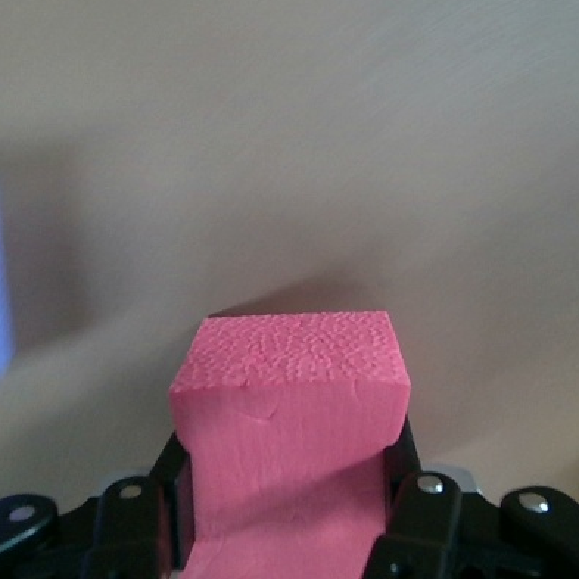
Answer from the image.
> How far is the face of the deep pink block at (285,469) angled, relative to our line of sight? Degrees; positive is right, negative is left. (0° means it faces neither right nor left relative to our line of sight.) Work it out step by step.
Normal (right, down, forward): (-0.05, 0.27, -0.96)
Result: -3
